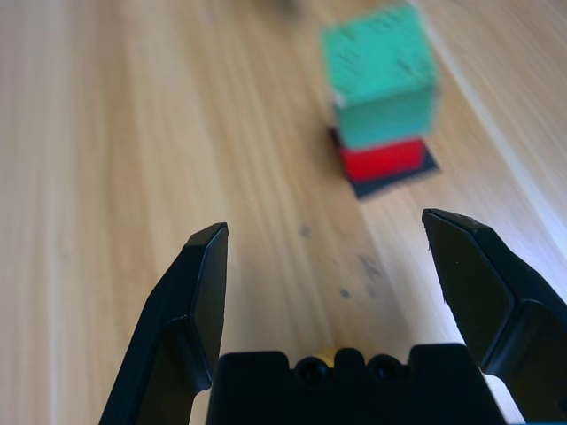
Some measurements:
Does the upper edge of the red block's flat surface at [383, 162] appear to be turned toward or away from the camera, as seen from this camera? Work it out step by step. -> Normal (right, down, forward): [0.11, 0.93, -0.35]
Result: toward the camera
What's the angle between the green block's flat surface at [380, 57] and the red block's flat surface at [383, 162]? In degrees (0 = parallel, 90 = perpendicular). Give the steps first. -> Normal (right, down, forward): [-0.26, -0.23, -0.94]
Other normal: [0.11, 0.93, -0.35]
Result: 85°
